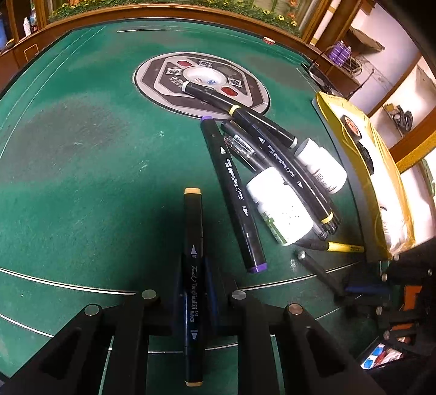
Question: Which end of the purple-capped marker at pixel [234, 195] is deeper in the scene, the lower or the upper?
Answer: the upper end

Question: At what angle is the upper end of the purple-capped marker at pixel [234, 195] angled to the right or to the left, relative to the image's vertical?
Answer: 19 degrees to the left

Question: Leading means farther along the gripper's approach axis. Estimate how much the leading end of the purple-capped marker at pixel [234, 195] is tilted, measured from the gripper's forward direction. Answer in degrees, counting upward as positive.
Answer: 57

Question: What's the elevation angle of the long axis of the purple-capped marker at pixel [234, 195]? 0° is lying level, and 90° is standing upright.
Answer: 0 degrees

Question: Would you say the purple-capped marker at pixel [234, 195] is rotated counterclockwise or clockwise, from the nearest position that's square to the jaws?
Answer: counterclockwise

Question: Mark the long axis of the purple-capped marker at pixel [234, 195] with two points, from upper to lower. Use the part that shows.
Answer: [205, 119] and [258, 272]

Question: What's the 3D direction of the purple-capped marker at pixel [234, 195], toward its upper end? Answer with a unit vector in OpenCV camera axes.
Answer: (-0.29, -0.90, 0.32)

